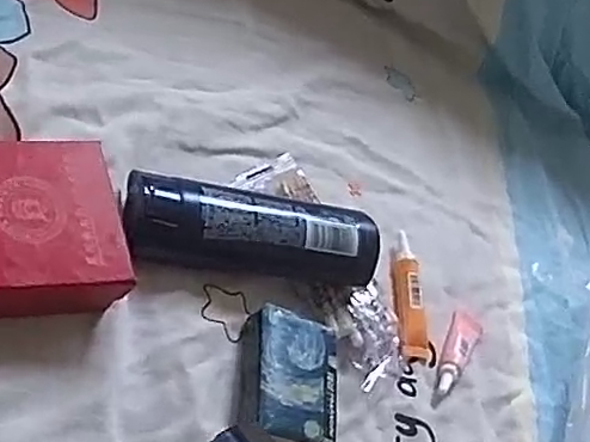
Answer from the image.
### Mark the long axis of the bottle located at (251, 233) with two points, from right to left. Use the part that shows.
(379, 254) and (122, 213)

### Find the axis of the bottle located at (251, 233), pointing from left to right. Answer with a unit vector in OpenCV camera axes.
[0.88, 0.14, 0.46]

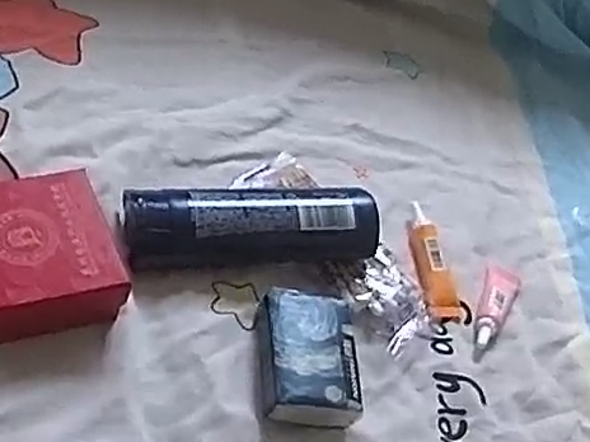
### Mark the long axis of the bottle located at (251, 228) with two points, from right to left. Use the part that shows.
(378, 223) and (122, 234)

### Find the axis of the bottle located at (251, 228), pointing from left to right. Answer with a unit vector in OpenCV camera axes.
[0.93, -0.04, 0.36]

